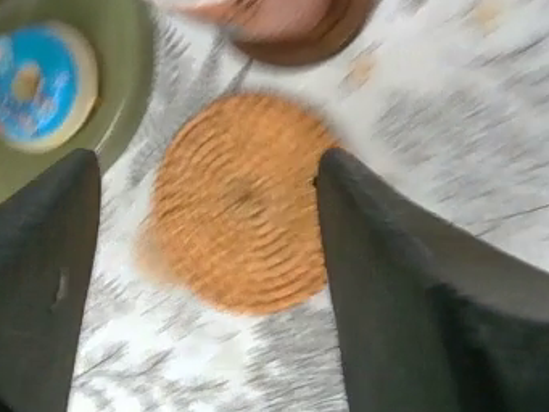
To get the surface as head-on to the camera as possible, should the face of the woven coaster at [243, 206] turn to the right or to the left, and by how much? Turn it 21 degrees to the right
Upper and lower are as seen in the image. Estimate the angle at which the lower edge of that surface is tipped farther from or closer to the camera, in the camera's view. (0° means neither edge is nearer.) 1 degree closer to the camera
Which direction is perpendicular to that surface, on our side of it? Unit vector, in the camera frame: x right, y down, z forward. (-0.31, -0.02, -0.95)
